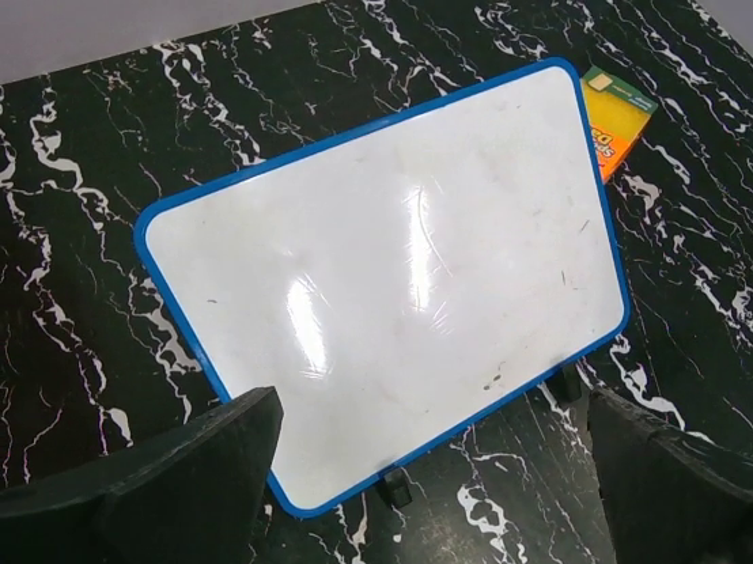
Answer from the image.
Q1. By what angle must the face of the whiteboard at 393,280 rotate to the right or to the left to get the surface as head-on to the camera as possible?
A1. turn it left by 21 degrees

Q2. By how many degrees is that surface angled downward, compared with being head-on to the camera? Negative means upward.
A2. 8

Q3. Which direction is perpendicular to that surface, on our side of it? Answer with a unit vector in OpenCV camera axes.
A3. [0.33, 0.13, -0.93]

